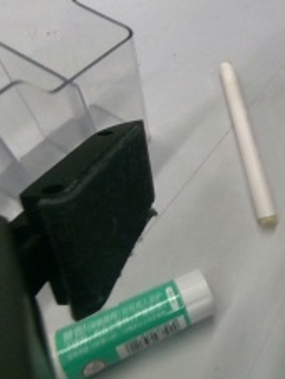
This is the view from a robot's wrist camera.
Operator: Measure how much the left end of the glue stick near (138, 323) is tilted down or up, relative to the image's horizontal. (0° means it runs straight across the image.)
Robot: 25 deg down
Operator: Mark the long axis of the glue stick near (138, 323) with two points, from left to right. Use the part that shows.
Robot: (53, 362) and (210, 290)
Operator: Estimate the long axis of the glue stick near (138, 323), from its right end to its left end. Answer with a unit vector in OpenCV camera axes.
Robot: [-0.95, 0.32, -0.06]
